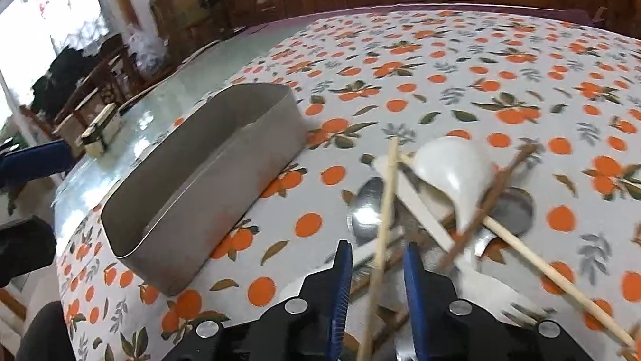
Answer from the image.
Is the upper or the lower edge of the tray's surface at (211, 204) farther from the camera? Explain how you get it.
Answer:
Normal (right, down, forward): x=0.76, y=0.24, z=-0.60
Result: lower
